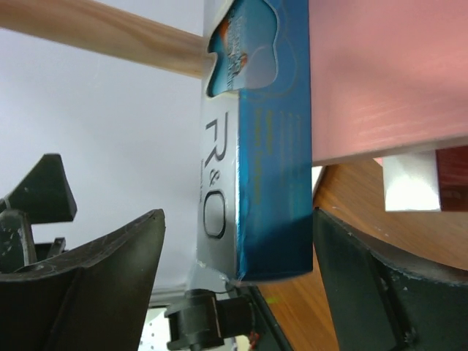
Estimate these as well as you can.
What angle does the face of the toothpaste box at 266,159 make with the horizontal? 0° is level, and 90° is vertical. 83 degrees.
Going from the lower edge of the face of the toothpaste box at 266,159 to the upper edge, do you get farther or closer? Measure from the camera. Farther.
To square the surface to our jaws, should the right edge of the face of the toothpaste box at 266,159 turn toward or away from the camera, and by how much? Turn it toward the camera by 22 degrees.
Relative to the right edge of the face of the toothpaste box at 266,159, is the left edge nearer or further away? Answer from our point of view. Nearer.
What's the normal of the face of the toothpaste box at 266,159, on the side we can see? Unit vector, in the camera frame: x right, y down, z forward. [0.35, -0.10, -0.93]
